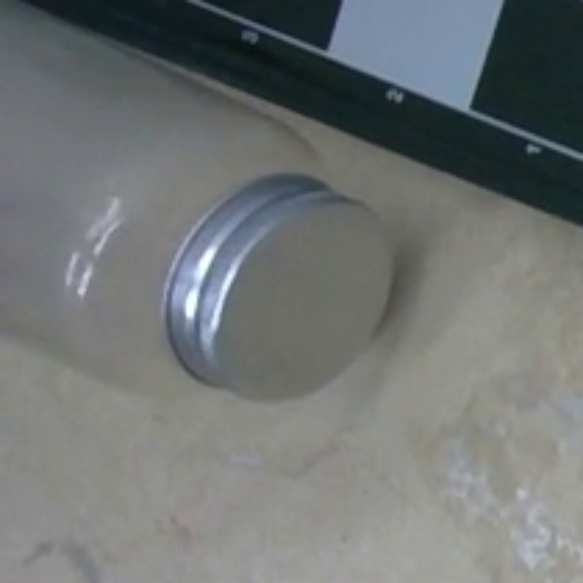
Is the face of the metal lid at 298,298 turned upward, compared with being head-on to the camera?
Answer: no
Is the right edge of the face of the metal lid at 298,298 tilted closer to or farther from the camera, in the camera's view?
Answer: farther
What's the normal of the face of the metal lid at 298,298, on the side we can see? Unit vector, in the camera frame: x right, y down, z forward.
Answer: (0.74, 0.36, -0.57)
